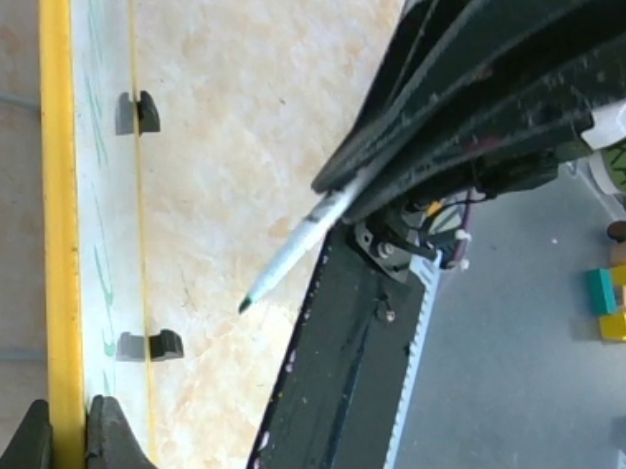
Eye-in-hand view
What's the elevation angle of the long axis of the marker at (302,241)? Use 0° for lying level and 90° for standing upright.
48 deg
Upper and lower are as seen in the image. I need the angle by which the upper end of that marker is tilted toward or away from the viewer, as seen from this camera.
5 deg toward the viewer
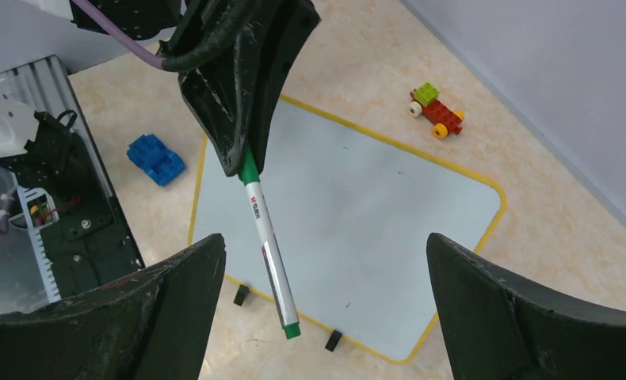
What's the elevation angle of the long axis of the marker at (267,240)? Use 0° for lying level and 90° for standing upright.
3 deg
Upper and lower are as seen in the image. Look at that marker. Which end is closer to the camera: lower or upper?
the lower end
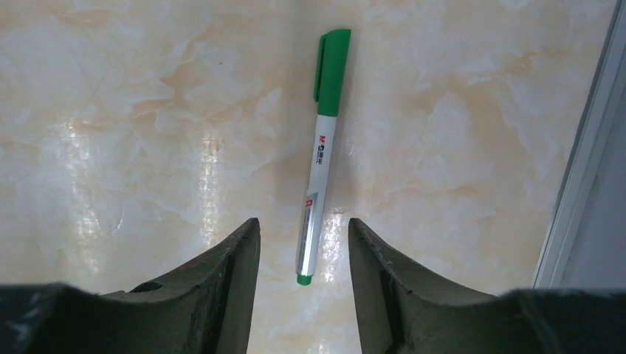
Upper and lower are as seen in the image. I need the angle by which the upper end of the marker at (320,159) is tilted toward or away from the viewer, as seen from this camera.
15 deg toward the viewer
